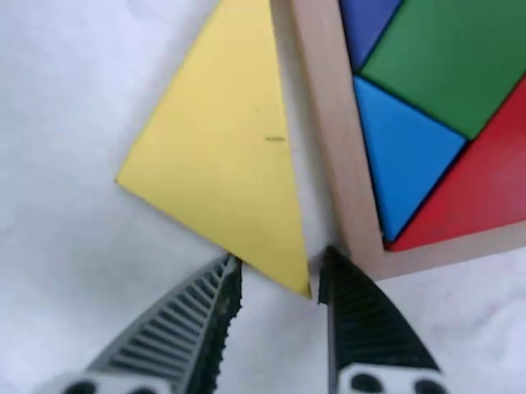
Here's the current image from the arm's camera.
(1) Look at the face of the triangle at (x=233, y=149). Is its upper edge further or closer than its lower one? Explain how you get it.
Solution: Normal (right, down, forward): (0.00, 0.35, -0.94)
Result: closer
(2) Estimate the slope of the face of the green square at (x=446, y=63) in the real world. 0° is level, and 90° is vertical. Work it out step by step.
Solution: Normal (right, down, forward): (-0.02, 0.37, -0.93)
Up: (0.00, 0.35, -0.94)
Result: 1 deg
